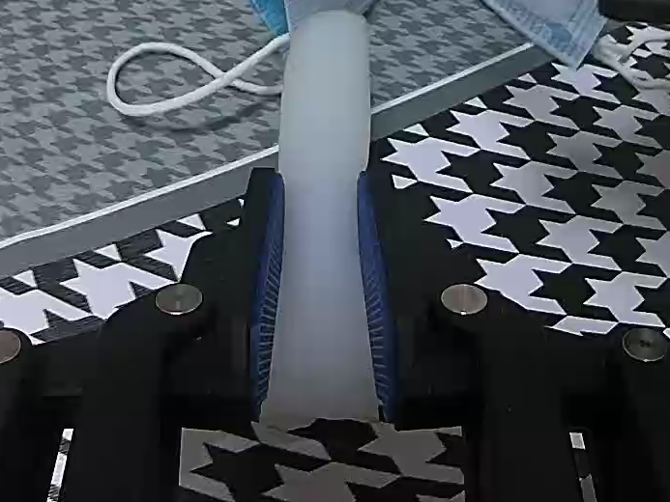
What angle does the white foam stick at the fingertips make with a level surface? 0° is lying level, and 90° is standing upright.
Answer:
5 degrees
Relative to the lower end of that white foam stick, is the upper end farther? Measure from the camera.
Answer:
Yes
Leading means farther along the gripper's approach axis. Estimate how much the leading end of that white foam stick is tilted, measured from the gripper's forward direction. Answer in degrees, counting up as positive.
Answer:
25
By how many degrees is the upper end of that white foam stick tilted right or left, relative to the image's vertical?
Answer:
Right by 2 degrees
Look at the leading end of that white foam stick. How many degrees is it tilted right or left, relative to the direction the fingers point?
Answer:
Right by 3 degrees
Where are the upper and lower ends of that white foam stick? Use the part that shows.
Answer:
(x=329, y=11) and (x=314, y=427)
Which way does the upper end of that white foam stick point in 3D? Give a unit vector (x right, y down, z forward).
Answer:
[0.02, -0.88, 0.47]
